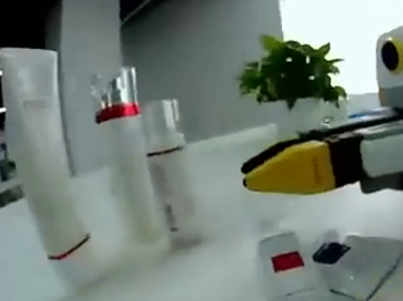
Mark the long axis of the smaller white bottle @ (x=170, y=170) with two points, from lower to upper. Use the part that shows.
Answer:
(x=189, y=238) and (x=156, y=100)
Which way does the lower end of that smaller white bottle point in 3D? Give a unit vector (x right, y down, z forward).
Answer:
x=0.22, y=0.97, z=0.05
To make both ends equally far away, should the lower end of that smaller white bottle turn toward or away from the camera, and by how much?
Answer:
turn it toward the camera by 6°
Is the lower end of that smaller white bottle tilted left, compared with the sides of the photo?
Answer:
no
